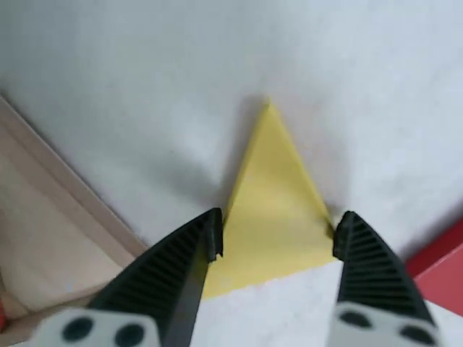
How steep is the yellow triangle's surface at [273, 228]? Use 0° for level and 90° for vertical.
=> 5 deg
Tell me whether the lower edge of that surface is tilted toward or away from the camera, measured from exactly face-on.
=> away
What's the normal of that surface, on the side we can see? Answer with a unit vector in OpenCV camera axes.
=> x=-0.02, y=0.48, z=-0.87
